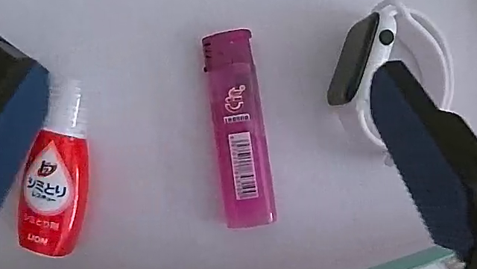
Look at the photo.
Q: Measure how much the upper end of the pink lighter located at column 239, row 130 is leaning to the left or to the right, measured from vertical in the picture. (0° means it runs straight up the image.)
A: Left by 8 degrees
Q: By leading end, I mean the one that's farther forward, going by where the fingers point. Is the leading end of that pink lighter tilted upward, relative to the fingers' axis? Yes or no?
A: Yes
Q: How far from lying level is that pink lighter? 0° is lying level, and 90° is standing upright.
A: 1 degree
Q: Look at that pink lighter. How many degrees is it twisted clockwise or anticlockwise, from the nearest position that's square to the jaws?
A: Anticlockwise by 9 degrees
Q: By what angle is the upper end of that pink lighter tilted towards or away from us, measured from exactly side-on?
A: Away by 3 degrees
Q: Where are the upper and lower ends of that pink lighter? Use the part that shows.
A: column 225, row 30 and column 253, row 228
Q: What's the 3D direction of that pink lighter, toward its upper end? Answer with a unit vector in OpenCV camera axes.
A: [-0.14, -0.99, 0.04]
